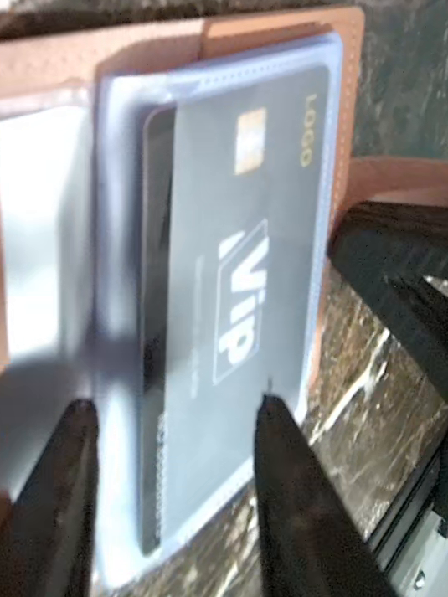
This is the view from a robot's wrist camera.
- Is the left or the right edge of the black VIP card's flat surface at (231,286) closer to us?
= the left edge
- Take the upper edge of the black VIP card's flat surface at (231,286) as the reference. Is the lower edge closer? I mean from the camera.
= no
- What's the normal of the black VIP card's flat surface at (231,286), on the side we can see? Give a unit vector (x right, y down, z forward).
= x=0.75, y=0.39, z=-0.53
